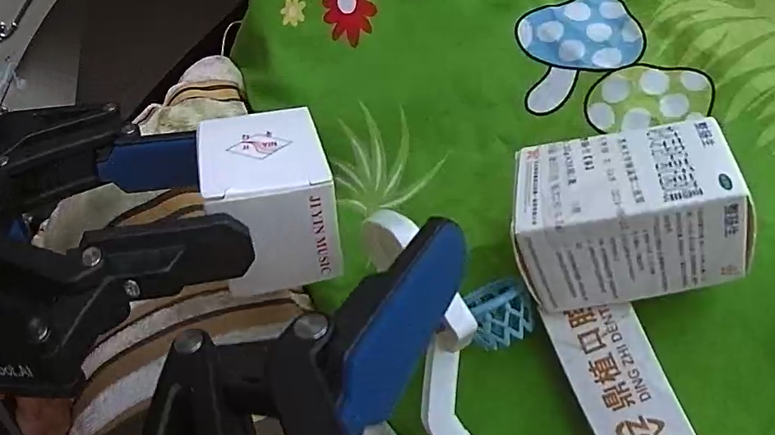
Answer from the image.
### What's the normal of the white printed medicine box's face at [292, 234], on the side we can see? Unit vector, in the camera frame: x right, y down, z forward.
x=0.34, y=0.58, z=-0.74

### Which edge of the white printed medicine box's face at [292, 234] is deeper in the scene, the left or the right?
Right.

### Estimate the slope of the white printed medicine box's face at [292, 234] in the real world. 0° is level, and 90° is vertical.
70°.

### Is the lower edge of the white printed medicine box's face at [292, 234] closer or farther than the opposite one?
Farther.

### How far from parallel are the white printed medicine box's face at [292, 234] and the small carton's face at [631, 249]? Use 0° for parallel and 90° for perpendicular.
36°.

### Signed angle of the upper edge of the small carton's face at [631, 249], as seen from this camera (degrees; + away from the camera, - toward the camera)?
-46

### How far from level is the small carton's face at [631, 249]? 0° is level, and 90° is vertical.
56°.

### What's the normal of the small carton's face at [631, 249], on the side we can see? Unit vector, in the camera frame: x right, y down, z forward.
x=-0.26, y=0.68, z=-0.69

